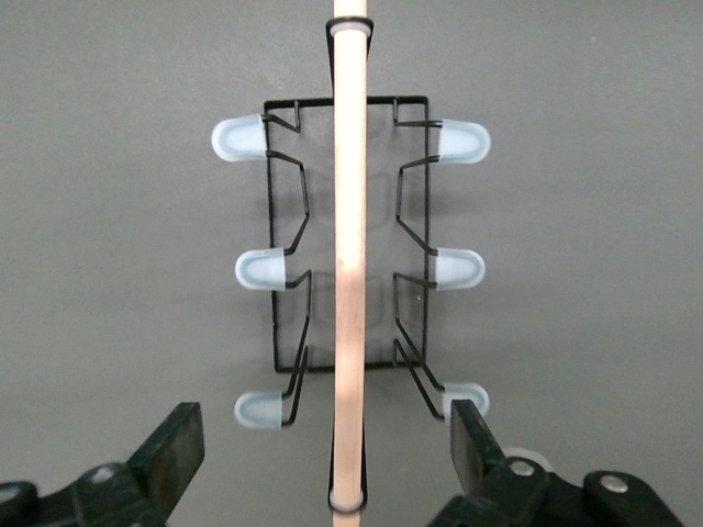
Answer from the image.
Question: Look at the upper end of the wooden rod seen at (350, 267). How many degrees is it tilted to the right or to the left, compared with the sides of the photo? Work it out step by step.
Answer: Ends: upper (352, 26); lower (348, 508)
Result: 0 degrees

